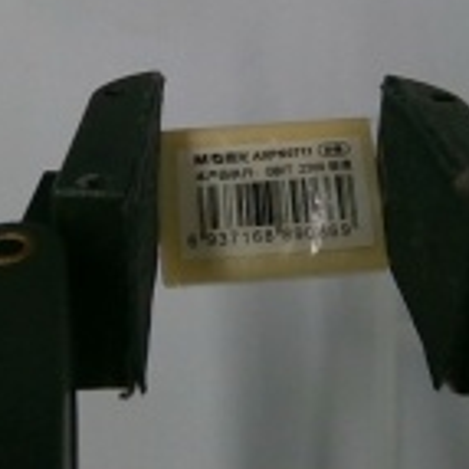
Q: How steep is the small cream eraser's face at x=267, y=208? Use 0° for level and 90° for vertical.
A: 17°.
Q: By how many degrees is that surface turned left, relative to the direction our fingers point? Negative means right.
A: 0
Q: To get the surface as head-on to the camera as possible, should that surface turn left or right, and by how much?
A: Turn it 6° left.
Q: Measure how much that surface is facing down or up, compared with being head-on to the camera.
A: 1° down.
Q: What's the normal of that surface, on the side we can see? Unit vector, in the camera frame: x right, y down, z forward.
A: [0.06, 0.06, -1.00]
